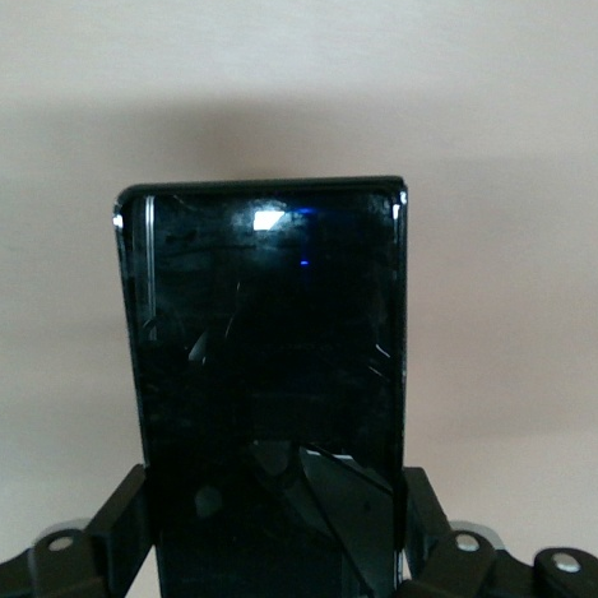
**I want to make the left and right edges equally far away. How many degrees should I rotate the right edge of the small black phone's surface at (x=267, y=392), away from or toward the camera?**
turn it away from the camera by 5°

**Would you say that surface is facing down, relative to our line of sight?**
yes

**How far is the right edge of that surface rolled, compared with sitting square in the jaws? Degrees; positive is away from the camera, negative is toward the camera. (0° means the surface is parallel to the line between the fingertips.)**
0

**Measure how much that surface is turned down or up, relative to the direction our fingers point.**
down by 8°

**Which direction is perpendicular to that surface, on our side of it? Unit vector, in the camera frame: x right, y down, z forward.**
[-0.03, 0.22, -0.97]

